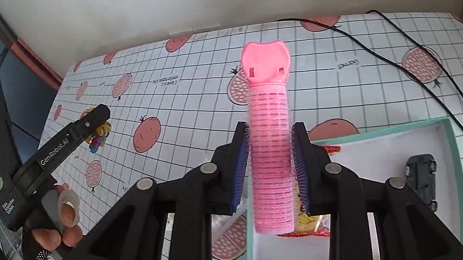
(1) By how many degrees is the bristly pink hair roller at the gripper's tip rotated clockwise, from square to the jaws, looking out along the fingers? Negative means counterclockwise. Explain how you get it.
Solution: Ends: upper (x=263, y=41); lower (x=276, y=234)
Axis, lower to upper (right, down, forward): [-0.05, -1.00, -0.03]
Fingers: [0.15, -0.50, 0.85]
Result: -4
